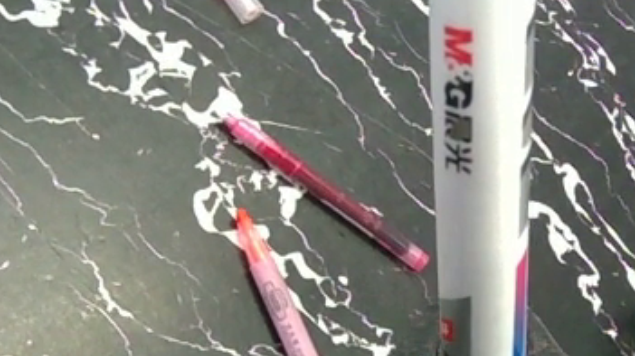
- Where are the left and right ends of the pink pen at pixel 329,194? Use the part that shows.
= 225,119 and 427,265
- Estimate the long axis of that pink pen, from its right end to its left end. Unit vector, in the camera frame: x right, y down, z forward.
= x=-0.80, y=-0.60, z=-0.06
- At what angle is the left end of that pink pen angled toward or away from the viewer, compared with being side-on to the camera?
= 5° toward the viewer
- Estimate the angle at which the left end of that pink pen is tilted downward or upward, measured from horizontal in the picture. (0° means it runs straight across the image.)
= 36° upward
